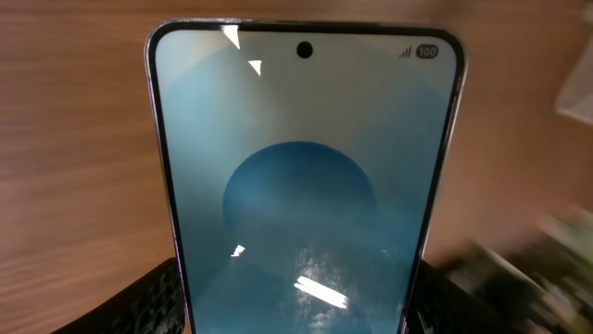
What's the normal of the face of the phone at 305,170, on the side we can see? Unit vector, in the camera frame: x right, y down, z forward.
[-0.01, 0.31, -0.95]

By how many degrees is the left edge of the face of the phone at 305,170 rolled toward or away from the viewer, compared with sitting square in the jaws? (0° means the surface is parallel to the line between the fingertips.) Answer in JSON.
{"direction": "none", "degrees": 0}

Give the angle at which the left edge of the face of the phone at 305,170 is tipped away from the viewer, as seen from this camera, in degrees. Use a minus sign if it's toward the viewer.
-1

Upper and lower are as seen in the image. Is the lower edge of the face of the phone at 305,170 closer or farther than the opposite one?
farther

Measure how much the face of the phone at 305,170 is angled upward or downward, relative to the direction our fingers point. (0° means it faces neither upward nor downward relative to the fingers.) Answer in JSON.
{"direction": "up", "degrees": 8}

